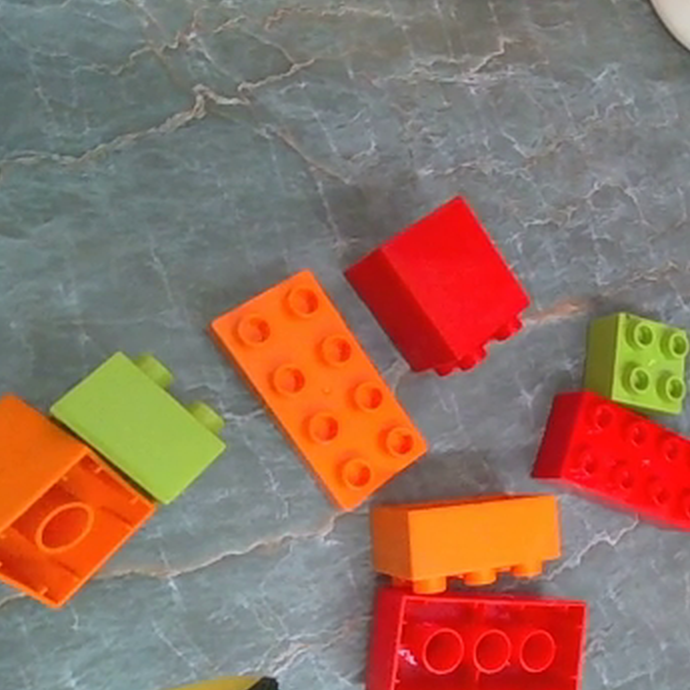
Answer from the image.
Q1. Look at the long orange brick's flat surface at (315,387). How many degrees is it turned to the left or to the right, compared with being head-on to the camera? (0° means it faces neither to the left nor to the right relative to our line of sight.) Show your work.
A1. Normal (right, down, forward): x=0.29, y=-0.15, z=-0.94
Result: 15° right

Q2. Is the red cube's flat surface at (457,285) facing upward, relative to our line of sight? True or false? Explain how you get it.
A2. Normal (right, down, forward): x=0.30, y=-0.15, z=-0.94
Result: true

